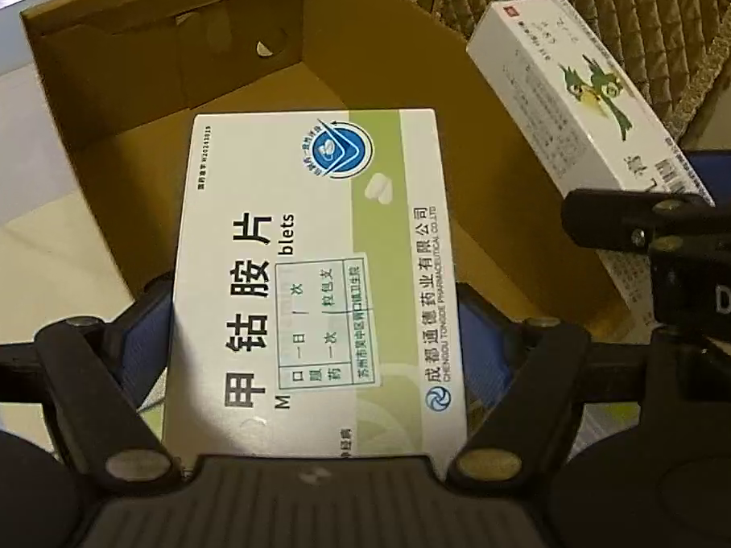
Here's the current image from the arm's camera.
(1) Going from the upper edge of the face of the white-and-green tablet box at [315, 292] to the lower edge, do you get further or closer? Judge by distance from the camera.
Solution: closer
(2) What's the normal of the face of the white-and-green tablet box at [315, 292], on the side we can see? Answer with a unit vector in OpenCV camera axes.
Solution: [0.04, -0.36, -0.93]
